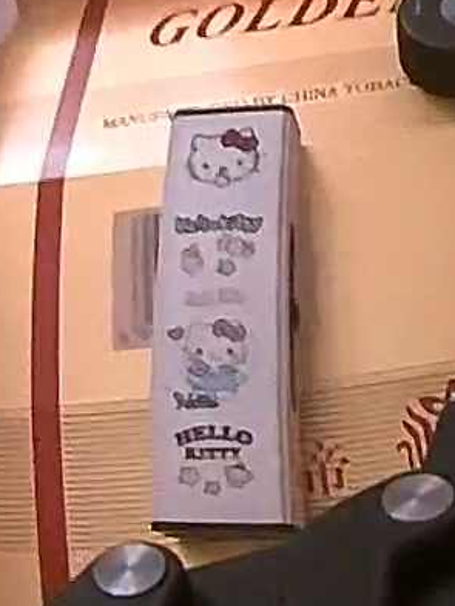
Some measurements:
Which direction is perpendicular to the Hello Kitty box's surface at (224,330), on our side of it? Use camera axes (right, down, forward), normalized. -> (-0.28, -0.35, -0.89)
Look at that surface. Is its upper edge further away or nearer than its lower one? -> further away
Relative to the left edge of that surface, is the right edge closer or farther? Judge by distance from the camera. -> closer
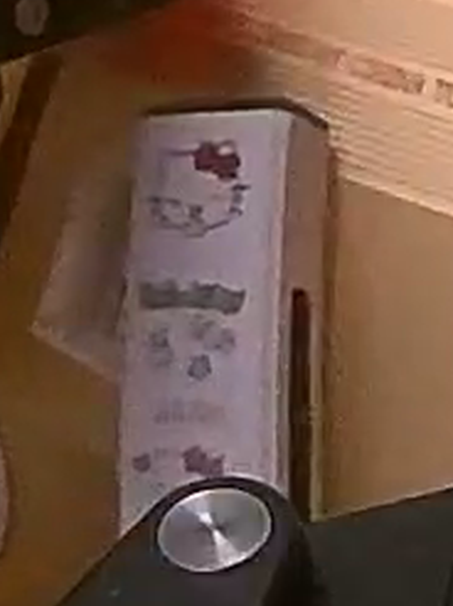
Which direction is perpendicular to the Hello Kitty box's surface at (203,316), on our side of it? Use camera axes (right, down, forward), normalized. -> (-0.59, -0.18, -0.79)
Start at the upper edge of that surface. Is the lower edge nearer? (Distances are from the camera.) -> yes
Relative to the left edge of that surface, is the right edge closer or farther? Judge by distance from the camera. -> closer
